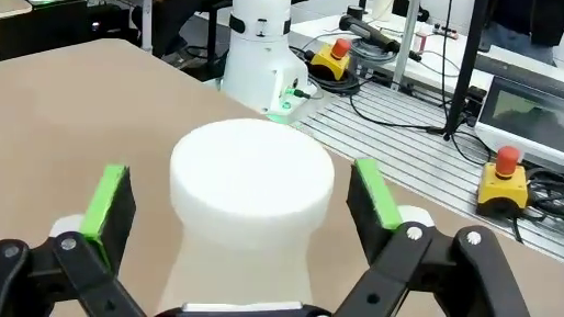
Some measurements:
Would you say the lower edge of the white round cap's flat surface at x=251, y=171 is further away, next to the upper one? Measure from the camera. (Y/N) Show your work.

Normal (right, down, forward): (0.07, -0.80, -0.59)
Result: N

